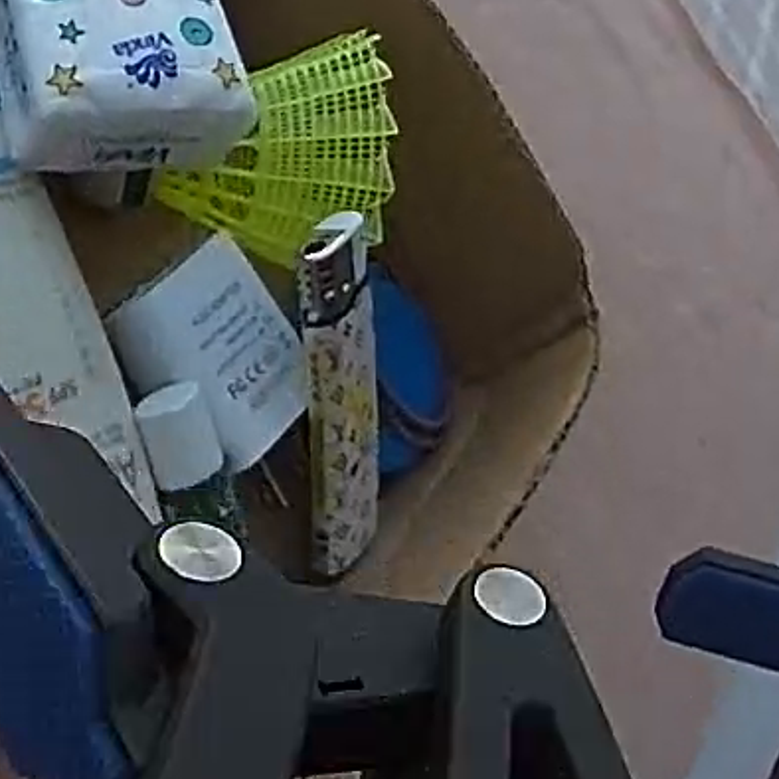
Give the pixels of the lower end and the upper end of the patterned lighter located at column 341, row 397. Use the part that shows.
column 341, row 579 and column 327, row 215

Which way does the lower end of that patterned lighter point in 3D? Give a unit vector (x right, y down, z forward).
[0.08, 0.88, 0.46]

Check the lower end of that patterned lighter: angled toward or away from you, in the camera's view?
Away

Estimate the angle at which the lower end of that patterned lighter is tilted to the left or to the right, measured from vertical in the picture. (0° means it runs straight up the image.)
2° right

